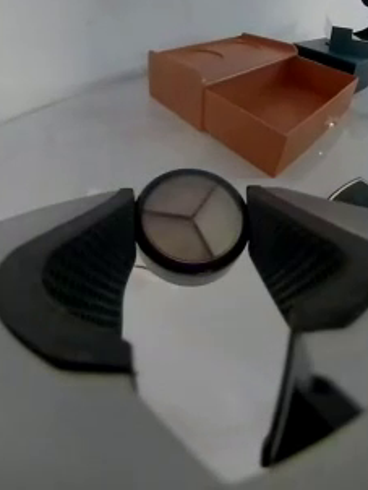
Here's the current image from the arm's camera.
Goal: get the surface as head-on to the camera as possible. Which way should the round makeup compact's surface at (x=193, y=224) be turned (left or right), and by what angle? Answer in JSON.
{"turn": "left", "degrees": 2}
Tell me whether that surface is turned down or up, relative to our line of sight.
up
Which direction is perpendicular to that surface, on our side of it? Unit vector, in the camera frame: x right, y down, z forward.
[-0.01, -0.21, -0.98]
